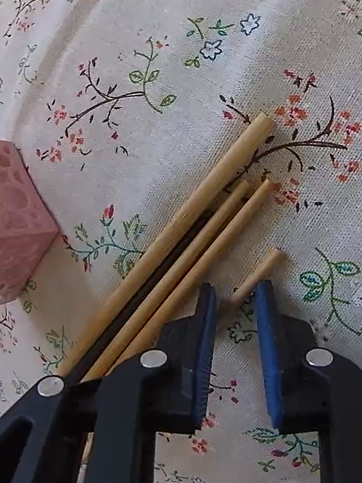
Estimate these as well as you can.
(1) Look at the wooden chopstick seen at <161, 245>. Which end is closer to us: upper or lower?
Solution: The upper end.
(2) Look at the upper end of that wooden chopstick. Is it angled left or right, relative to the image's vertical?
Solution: Right.
